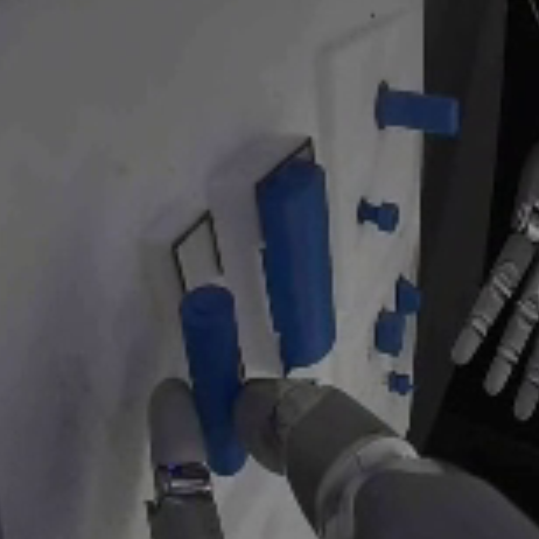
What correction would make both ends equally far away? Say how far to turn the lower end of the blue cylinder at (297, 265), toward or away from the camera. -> Turn it toward the camera by 28°.
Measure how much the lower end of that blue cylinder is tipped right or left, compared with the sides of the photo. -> Right by 5°.
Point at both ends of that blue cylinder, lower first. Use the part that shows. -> (306, 367) and (288, 160)
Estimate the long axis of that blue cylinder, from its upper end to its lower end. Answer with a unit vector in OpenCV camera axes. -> (0.13, 0.88, 0.46)
